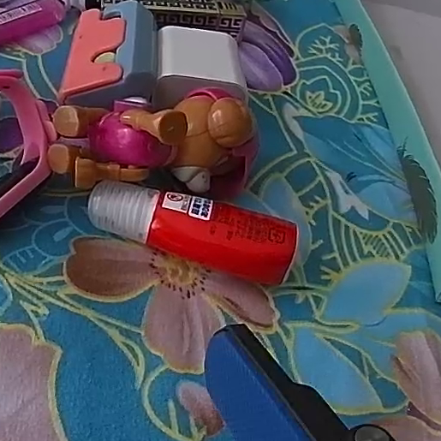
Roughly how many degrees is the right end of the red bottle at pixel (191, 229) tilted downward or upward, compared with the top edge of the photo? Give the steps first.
Ends: right (293, 261); left (89, 197)
Result: 17° down.

